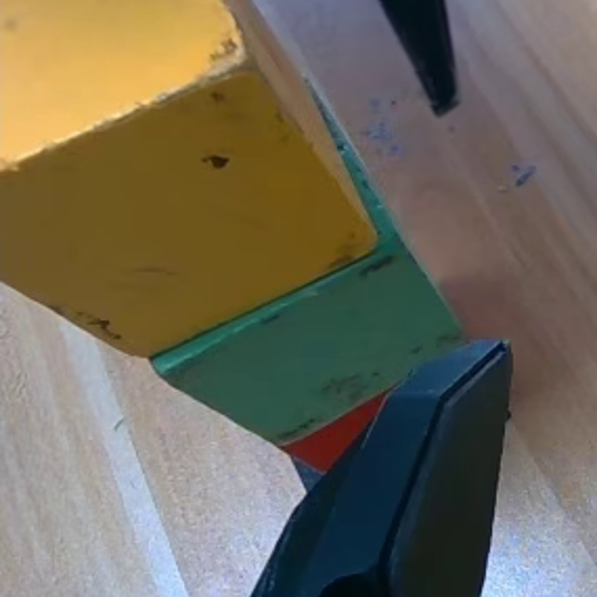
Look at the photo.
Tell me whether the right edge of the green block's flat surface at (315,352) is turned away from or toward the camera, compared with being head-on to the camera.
away
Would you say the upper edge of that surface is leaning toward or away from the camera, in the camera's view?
toward
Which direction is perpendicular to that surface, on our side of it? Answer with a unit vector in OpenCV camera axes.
[0.30, 0.77, -0.57]
